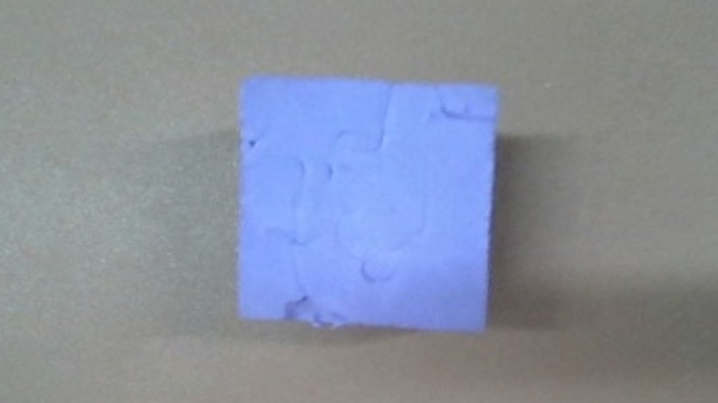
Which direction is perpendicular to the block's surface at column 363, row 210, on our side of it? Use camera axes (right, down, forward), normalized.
(-0.08, -0.07, -0.99)
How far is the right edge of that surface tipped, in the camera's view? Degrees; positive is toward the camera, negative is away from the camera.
4
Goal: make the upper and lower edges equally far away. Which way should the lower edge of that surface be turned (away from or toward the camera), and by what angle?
turn it away from the camera by 3°
